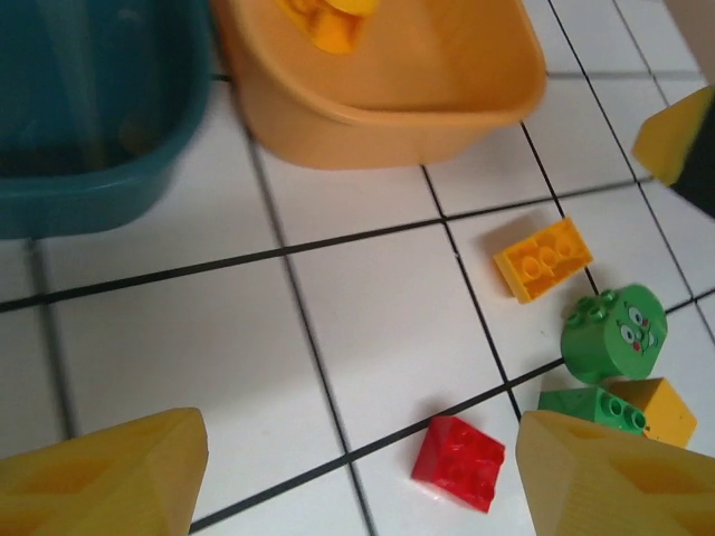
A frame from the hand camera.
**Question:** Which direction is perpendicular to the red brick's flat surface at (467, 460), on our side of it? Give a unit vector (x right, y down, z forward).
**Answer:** x=0.26, y=-0.31, z=-0.91

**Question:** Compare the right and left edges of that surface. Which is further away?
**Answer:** Right

